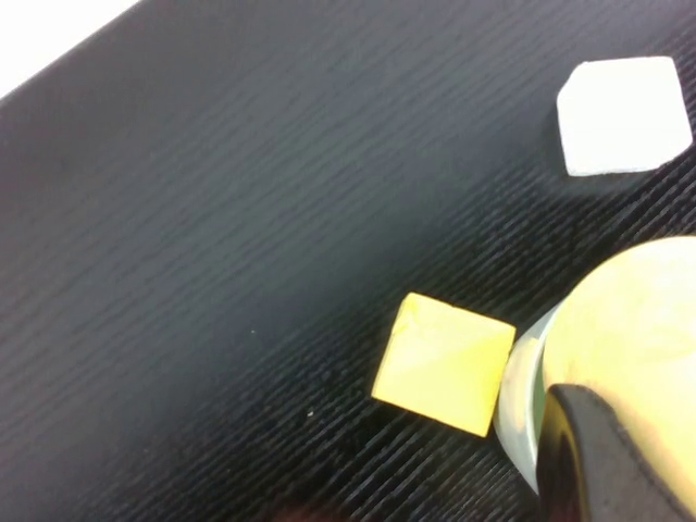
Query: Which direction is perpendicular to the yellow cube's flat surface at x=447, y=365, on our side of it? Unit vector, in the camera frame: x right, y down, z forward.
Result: (-0.04, -0.26, -0.96)
